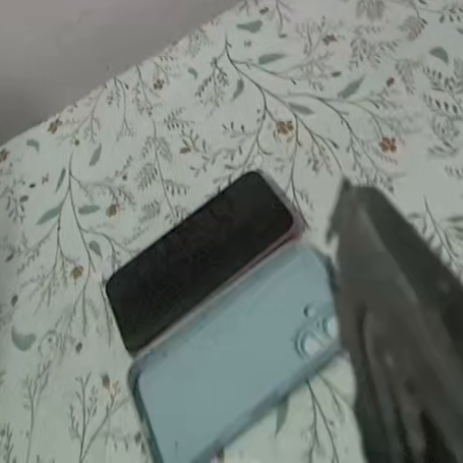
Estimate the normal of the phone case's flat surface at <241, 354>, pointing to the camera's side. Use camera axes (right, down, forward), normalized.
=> [-0.35, -0.63, -0.70]
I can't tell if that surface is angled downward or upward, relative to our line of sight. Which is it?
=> Up
